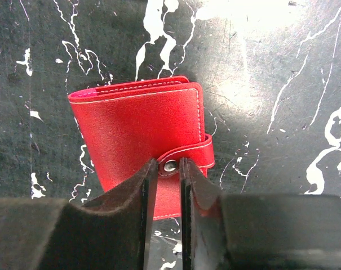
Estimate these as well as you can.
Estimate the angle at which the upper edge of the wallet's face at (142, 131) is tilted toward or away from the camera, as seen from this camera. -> 27 deg toward the camera
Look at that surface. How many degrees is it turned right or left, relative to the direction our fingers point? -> 3 deg right
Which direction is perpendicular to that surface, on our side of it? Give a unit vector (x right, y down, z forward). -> (0.03, 0.46, -0.89)
